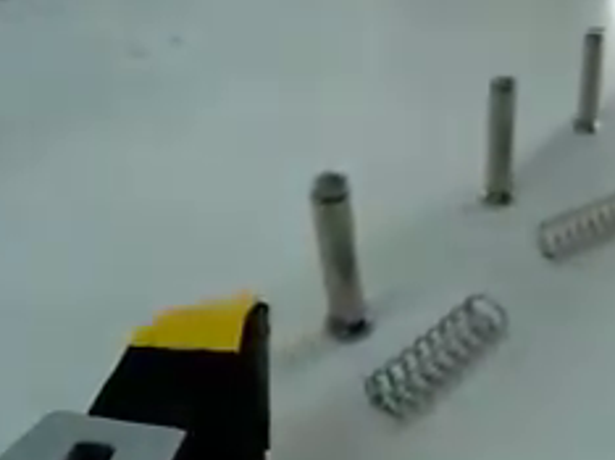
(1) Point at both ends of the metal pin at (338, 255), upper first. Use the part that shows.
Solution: (326, 171) and (353, 338)
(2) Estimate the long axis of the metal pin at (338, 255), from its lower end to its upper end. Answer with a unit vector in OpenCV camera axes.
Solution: (-0.12, -0.79, -0.60)
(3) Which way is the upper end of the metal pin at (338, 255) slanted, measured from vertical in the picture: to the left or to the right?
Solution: to the left
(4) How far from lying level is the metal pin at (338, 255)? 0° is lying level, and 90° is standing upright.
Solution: 88 degrees
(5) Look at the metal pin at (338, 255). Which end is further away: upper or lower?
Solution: the lower end
